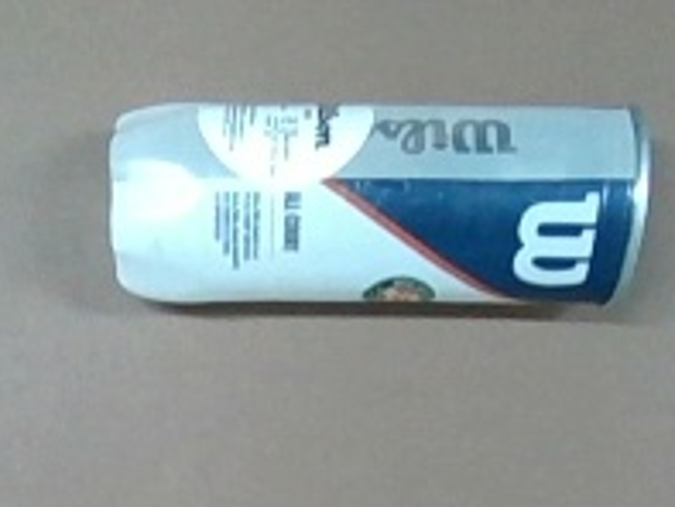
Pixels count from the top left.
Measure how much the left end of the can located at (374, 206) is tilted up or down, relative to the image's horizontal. up by 1 degree
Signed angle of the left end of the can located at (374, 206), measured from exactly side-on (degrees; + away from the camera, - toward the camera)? -3
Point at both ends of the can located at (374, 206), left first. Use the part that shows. (110, 204) and (646, 209)
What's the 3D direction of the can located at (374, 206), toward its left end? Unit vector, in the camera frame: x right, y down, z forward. [-1.00, -0.02, -0.03]
